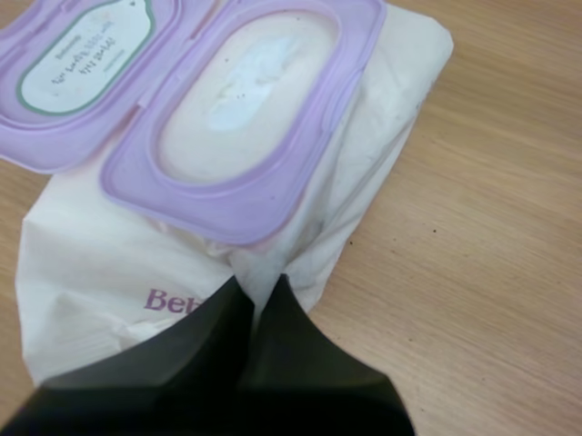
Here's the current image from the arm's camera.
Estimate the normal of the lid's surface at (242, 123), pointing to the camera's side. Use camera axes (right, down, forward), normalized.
x=0.04, y=-0.39, z=-0.92

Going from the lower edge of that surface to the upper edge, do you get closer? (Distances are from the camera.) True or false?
False

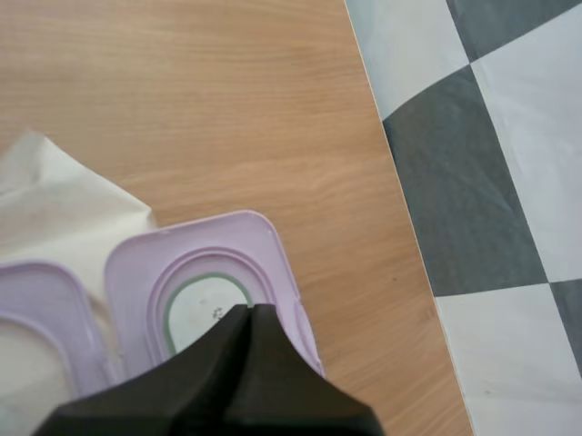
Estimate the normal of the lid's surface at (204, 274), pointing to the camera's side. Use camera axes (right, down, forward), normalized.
x=0.45, y=-0.05, z=-0.89

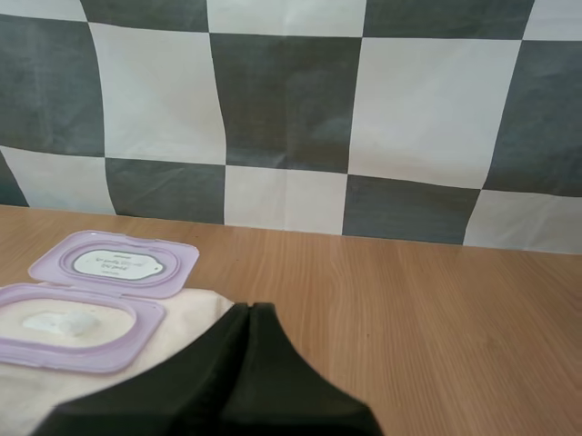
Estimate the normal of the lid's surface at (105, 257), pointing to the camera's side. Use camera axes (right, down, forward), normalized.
x=0.16, y=-0.85, z=-0.51

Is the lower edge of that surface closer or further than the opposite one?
Closer

